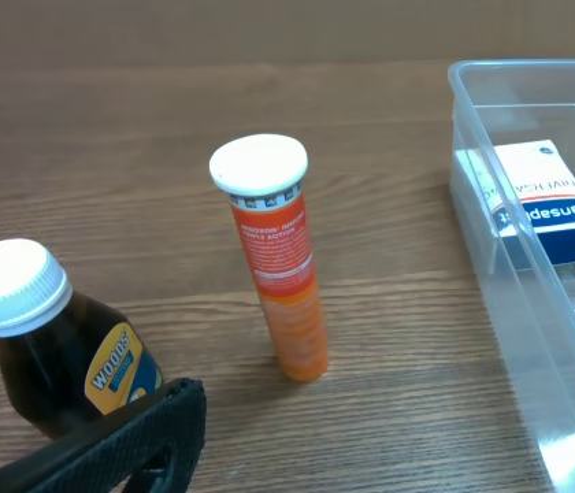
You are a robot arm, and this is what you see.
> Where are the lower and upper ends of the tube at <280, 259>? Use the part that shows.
<306, 382> and <254, 135>
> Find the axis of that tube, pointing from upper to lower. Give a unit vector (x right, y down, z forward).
(0.13, 0.70, 0.70)
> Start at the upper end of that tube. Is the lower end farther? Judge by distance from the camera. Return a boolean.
True
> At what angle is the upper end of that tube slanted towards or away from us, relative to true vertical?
2° towards us
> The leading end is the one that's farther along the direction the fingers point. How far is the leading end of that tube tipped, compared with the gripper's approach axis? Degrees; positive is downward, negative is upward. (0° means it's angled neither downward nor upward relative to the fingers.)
71
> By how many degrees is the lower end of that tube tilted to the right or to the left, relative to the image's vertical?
12° to the right
